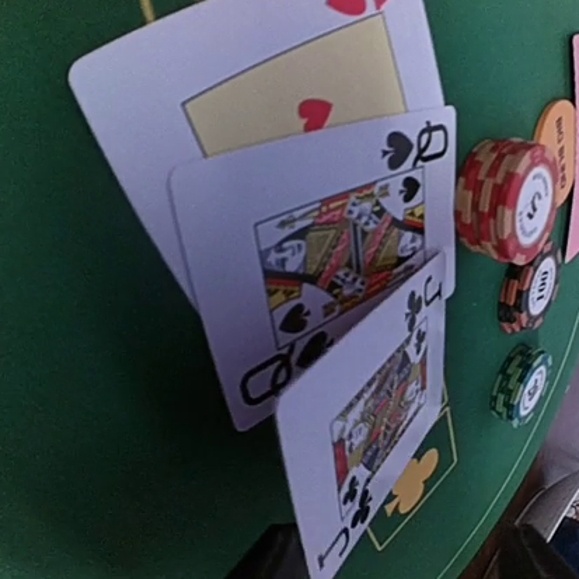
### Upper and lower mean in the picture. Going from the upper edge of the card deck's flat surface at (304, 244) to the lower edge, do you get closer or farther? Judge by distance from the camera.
Farther.

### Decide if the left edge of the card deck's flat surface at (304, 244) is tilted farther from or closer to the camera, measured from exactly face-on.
Closer.

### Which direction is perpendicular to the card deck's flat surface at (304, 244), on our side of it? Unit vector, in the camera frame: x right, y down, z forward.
x=0.60, y=0.28, z=-0.75

